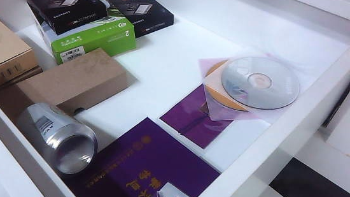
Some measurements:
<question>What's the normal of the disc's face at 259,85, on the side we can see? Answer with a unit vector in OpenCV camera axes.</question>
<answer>[0.02, -0.69, -0.73]</answer>
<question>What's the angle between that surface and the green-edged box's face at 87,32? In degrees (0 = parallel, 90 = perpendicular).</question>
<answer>2°</answer>
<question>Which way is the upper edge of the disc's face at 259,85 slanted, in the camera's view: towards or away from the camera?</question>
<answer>away</answer>
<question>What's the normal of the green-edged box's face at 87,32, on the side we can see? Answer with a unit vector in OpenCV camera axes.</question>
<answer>[0.05, -0.66, -0.75]</answer>
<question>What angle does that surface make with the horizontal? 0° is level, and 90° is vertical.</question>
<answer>3°</answer>
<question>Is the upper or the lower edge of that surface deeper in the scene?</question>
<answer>upper</answer>
